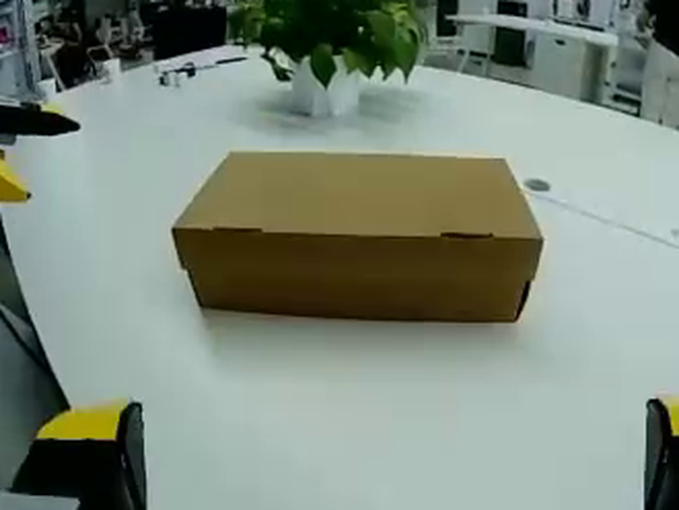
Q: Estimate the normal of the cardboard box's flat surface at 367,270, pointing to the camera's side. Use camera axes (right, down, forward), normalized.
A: [-0.12, 0.62, -0.78]
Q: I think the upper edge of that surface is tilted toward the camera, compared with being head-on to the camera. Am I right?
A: yes
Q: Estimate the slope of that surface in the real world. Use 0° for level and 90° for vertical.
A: 88°
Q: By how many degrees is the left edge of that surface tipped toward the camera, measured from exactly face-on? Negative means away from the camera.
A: -5
